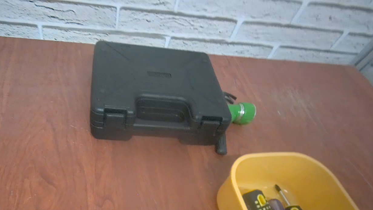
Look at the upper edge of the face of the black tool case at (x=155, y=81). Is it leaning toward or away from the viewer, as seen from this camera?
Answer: away
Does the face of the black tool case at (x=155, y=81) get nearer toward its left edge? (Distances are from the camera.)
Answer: yes
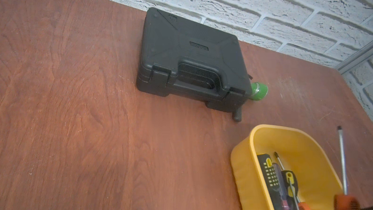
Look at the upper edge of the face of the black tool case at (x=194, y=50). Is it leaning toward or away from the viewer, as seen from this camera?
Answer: away
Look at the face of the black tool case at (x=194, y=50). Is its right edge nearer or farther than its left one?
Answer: farther
